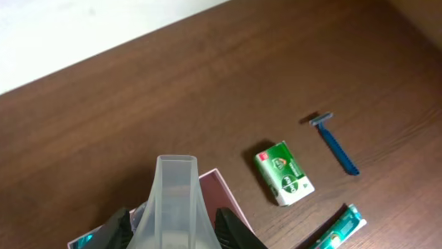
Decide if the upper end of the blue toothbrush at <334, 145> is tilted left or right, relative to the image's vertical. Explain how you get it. Ends: upper <314, 118>; lower <355, 175>
Result: Left.
